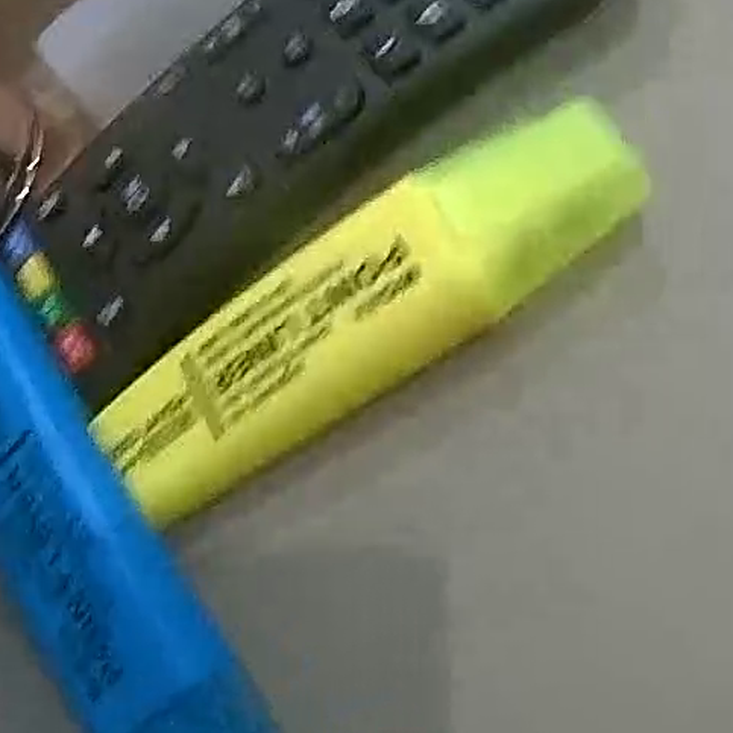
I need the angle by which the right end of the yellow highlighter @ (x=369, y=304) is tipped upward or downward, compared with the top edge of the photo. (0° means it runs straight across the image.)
up by 36°
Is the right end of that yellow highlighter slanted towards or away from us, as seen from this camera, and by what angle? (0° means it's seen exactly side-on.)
towards by 6°
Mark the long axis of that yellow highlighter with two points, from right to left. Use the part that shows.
(x=625, y=135) and (x=127, y=492)
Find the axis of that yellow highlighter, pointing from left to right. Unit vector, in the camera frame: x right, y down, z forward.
(0.81, -0.57, -0.14)
